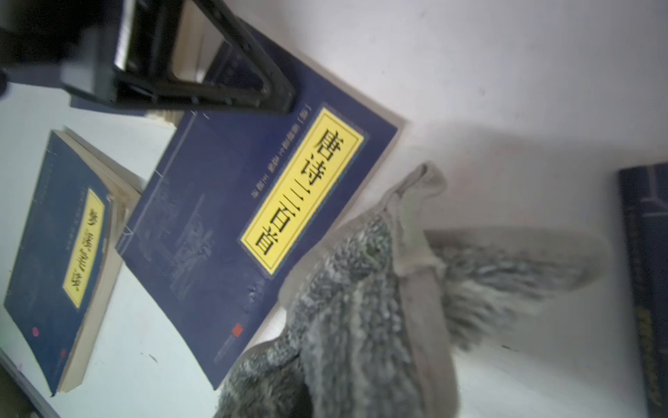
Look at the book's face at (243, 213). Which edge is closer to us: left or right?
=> The right edge
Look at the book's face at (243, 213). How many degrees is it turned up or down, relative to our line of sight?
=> Down by 2°
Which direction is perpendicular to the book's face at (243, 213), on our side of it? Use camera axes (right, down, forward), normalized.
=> x=-0.30, y=0.01, z=-0.95
